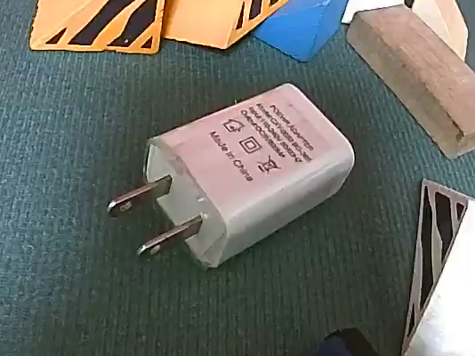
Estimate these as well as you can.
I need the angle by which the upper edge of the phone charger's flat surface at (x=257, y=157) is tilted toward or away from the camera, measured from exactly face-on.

away by 38 deg

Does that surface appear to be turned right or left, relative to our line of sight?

right

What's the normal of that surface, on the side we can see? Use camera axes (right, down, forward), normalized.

(0.24, -0.57, -0.78)

